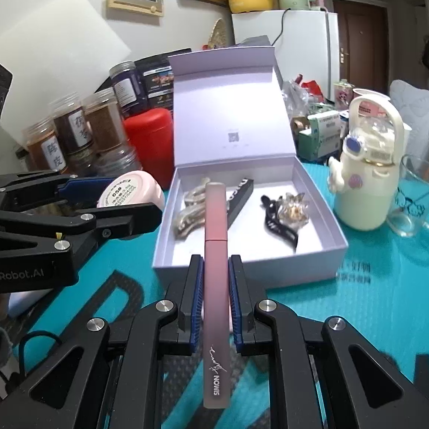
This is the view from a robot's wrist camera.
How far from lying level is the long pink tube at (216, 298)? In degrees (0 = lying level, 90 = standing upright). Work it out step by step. Ends: upper (215, 182); lower (217, 411)
Axis, lower to upper (right, down, forward): [0.00, -0.84, 0.54]
Up: [-0.12, -0.75, -0.65]
Result: 16 deg.
